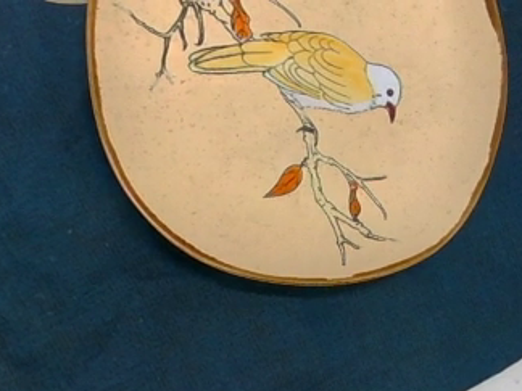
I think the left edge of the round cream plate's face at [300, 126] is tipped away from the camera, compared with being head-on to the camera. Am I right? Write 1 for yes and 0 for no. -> 0
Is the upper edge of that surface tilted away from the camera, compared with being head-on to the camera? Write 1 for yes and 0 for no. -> 1
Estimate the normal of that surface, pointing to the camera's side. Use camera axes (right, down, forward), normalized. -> (0.28, -0.29, -0.92)
